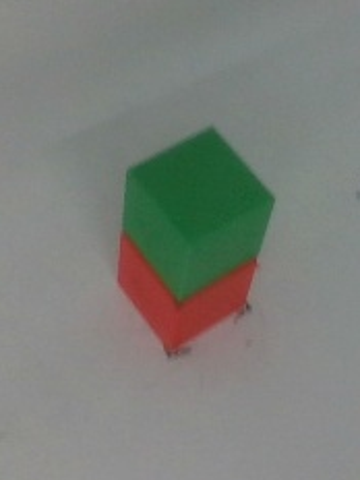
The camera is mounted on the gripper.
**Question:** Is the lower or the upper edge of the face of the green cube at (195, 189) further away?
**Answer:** upper

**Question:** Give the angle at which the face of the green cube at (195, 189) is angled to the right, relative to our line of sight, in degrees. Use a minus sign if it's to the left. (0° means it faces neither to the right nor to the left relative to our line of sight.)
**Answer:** 7

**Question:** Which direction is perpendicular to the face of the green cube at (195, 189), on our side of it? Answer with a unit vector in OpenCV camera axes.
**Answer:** x=0.10, y=-0.45, z=-0.89

